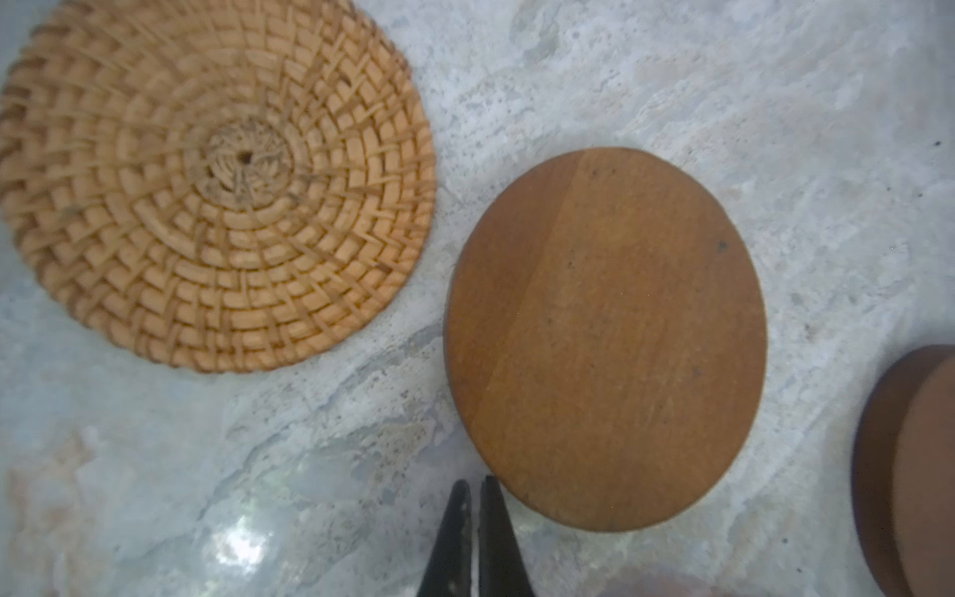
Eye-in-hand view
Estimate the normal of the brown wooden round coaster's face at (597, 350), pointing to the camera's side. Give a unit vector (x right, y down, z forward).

[0.19, -0.09, -0.98]

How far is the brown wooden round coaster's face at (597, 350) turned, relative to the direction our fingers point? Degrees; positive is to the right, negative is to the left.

11

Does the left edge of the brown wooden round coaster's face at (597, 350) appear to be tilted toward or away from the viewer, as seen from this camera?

toward

